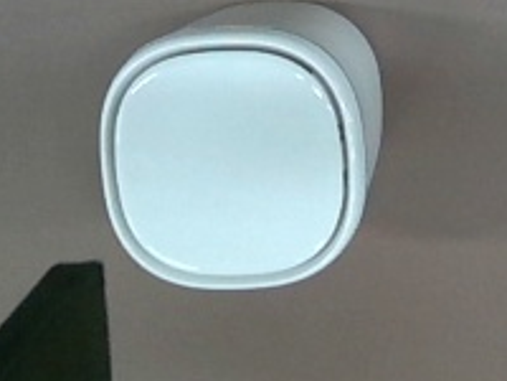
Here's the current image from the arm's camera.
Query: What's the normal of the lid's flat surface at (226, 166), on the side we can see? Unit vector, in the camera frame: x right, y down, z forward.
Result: x=-0.23, y=0.35, z=-0.91
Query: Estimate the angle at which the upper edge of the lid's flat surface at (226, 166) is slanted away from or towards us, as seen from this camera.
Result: 20 degrees towards
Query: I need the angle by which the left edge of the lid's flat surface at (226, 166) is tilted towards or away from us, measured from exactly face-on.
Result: 16 degrees away
